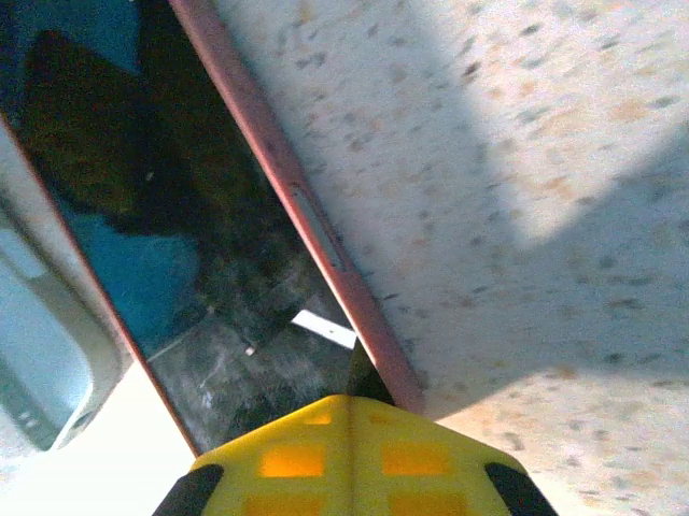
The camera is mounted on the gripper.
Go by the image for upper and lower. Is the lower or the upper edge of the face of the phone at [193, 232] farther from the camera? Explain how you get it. Normal (right, down, forward): x=-0.38, y=0.23, z=-0.89
Result: The lower edge
